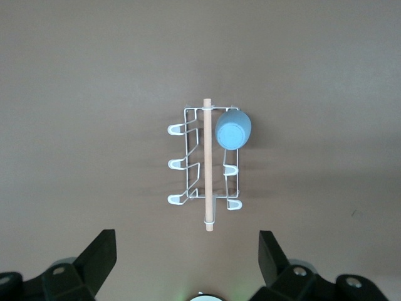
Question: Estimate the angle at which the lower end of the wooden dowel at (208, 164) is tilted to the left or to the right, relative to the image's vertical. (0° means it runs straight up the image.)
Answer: 1 degree right

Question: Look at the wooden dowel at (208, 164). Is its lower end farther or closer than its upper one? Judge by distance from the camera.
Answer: farther

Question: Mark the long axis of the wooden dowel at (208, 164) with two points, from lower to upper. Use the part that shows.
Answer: (209, 231) and (207, 98)

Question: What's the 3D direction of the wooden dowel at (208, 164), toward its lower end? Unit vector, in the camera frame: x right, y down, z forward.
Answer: (0.02, 0.99, 0.16)

